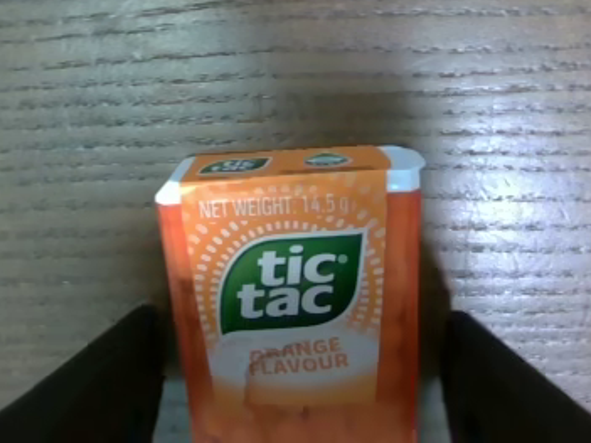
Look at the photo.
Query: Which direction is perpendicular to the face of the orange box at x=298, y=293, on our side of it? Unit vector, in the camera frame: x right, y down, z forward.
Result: (0.01, 0.35, -0.94)
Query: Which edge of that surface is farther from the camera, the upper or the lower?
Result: lower
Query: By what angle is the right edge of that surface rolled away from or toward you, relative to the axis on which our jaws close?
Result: 4 degrees away
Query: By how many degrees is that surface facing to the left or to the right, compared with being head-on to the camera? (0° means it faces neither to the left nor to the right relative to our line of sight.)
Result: 1 degree right
